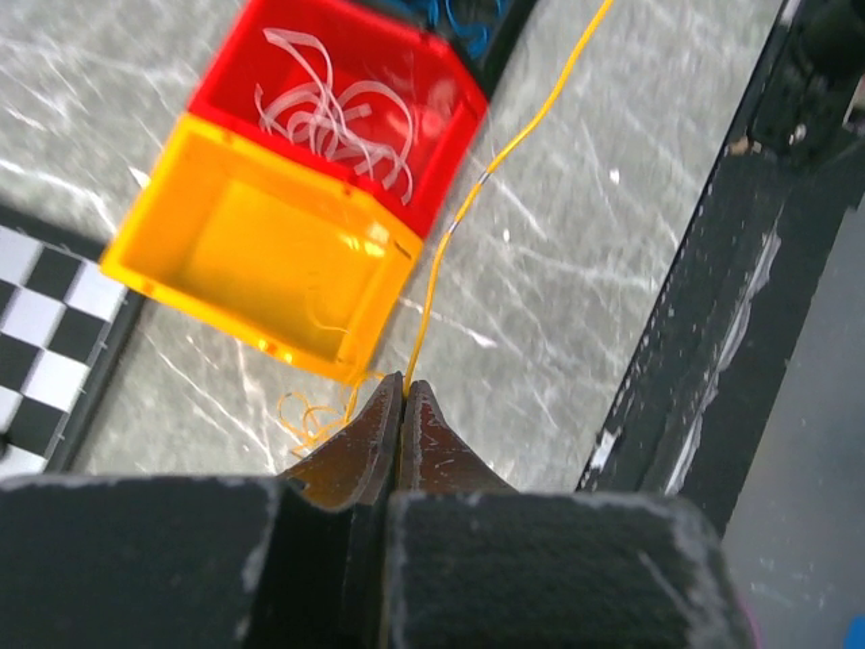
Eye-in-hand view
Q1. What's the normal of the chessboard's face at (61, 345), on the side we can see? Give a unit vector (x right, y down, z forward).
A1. x=0.07, y=-0.12, z=-0.99

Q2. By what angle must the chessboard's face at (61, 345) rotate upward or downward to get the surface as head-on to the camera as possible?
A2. turn it downward by 5 degrees

